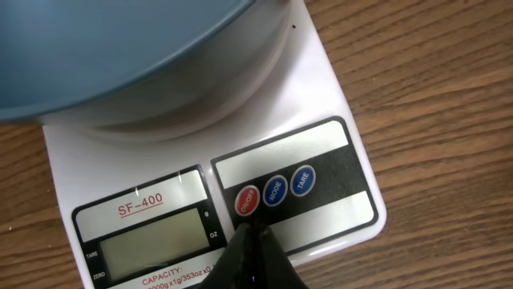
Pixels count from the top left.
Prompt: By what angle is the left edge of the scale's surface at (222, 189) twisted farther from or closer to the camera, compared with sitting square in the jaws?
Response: 1° farther

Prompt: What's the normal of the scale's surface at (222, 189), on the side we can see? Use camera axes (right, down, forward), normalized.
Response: [-0.02, -0.07, -1.00]

